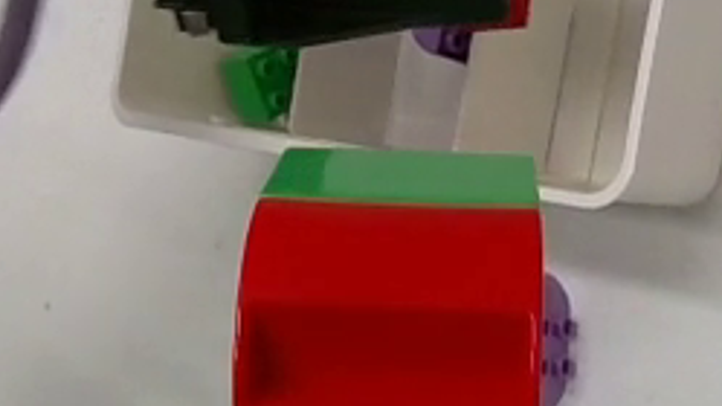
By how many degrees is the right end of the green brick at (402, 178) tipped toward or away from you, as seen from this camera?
Toward by 1°.
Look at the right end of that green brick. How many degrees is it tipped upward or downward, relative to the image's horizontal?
Down by 2°.
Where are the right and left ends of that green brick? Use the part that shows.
(538, 183) and (265, 173)
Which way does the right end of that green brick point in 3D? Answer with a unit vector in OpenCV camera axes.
[1.00, 0.03, -0.05]
